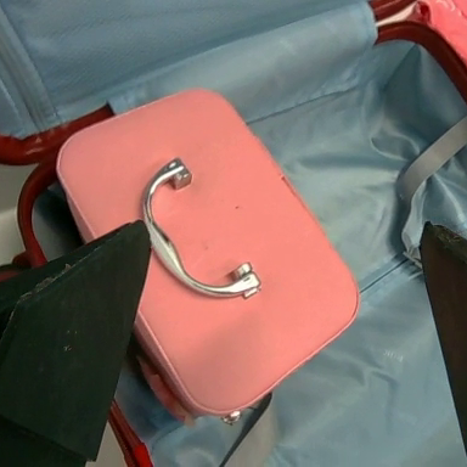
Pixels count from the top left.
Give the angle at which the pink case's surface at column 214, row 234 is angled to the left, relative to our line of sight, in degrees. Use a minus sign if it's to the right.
-7
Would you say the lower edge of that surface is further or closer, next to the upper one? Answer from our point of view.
Closer.
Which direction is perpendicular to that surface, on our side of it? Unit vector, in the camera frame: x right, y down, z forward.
[0.15, -0.34, -0.93]
